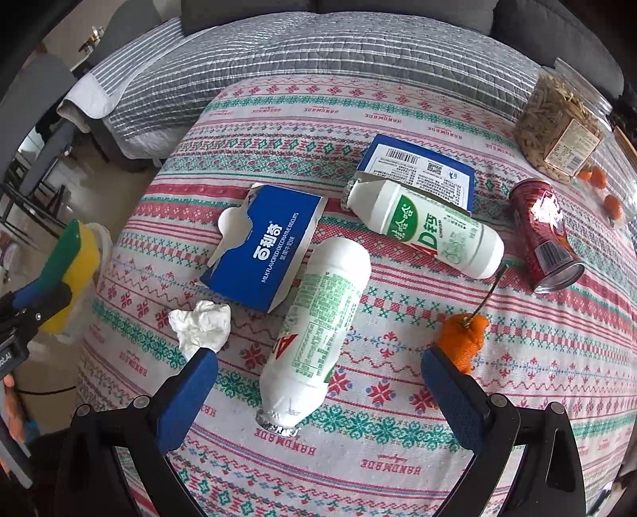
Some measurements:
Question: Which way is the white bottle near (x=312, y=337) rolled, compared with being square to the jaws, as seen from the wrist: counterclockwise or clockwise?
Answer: CW

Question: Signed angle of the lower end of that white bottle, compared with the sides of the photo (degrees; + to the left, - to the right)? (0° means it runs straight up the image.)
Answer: 22

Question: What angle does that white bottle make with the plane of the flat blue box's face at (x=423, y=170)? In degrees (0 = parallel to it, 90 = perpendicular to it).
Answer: 4 degrees

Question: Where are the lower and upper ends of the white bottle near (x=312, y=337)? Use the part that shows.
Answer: (x=272, y=432) and (x=351, y=240)

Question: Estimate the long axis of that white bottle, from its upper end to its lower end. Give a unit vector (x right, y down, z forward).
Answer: x=-0.38, y=0.86, z=-0.35

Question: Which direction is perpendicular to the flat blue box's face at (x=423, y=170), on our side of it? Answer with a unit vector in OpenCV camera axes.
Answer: x=-0.08, y=-0.47, z=-0.88

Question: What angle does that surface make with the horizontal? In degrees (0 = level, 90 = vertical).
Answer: 4 degrees

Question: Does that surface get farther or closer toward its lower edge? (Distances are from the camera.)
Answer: closer

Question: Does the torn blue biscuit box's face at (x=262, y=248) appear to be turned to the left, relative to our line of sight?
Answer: yes

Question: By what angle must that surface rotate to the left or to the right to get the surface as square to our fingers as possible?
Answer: turn it right by 6 degrees

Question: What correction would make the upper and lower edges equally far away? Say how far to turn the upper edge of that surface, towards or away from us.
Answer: turn it towards us by 28 degrees

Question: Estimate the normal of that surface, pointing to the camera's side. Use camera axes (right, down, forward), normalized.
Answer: x=-0.09, y=-0.41, z=-0.91

